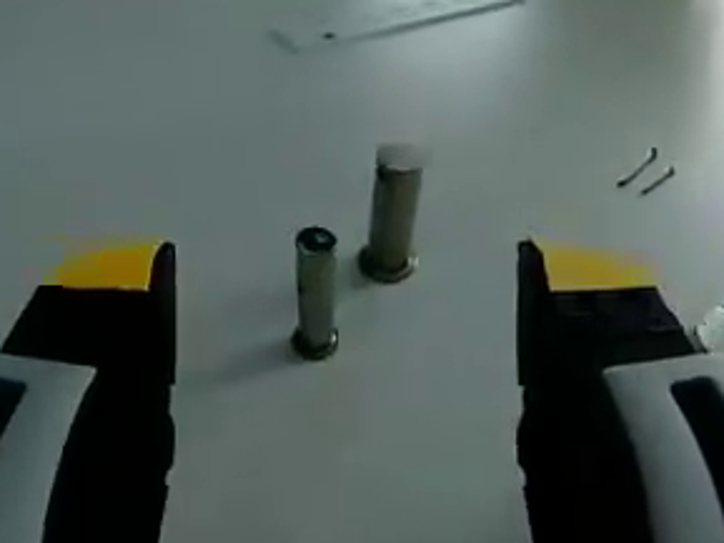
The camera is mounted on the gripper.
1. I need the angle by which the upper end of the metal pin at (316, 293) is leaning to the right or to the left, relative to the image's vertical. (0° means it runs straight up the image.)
0 deg
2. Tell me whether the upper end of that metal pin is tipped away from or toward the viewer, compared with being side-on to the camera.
Toward
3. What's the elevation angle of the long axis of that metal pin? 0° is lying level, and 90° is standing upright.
89 deg
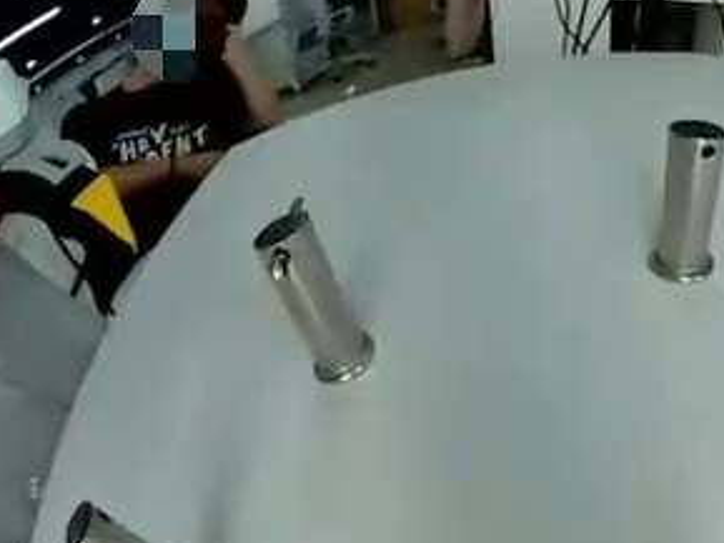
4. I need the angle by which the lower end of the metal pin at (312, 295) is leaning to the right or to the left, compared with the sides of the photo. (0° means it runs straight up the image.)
Right by 27 deg
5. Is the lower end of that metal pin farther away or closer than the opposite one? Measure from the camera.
Farther away
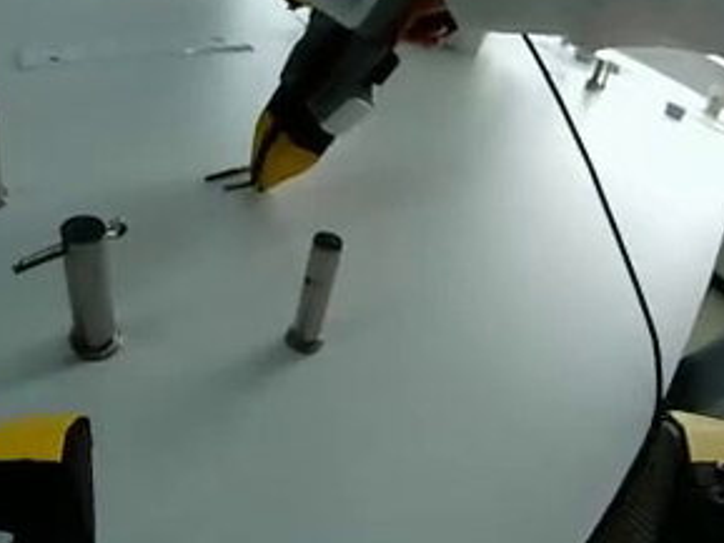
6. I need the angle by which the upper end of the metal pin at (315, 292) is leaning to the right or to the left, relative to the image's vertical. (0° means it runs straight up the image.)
Right by 13 deg
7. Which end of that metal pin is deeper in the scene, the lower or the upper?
Lower
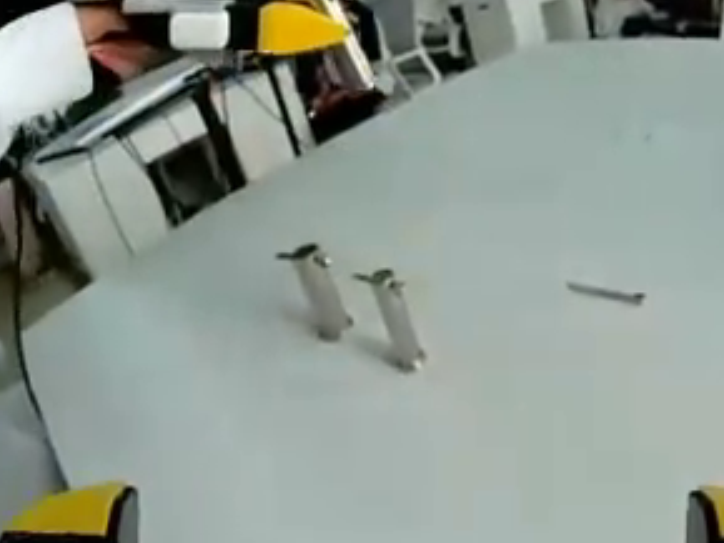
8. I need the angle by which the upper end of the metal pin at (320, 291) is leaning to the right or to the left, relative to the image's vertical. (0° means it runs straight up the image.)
Left by 20 deg
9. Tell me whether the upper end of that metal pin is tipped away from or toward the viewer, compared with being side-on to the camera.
Toward
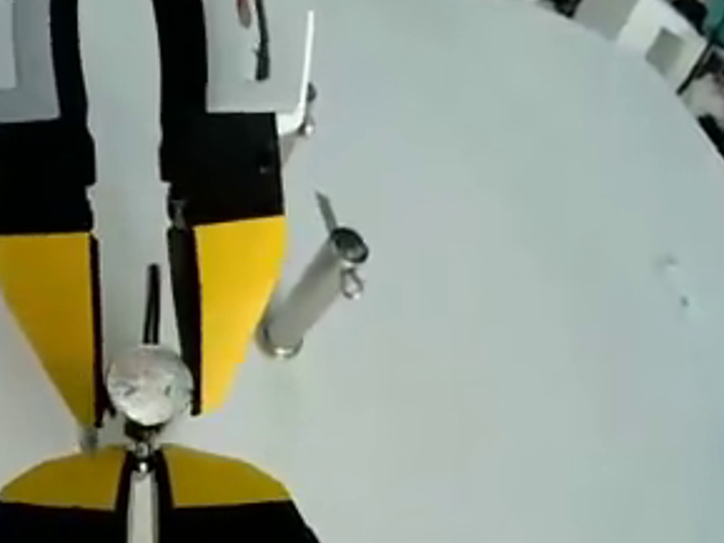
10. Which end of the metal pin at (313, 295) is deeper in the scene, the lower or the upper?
Lower
